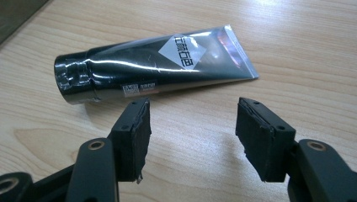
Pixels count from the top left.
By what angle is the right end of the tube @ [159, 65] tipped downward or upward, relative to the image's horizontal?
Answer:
11 degrees up
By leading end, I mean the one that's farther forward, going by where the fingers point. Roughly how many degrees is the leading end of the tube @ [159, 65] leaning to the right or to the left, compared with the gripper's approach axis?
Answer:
73 degrees right
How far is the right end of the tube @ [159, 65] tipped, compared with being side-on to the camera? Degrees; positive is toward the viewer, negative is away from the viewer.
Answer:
-13
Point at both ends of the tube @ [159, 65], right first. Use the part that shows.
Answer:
[256, 47] and [57, 85]
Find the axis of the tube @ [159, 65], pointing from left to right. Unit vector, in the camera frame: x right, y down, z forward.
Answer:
[0.95, -0.23, 0.23]
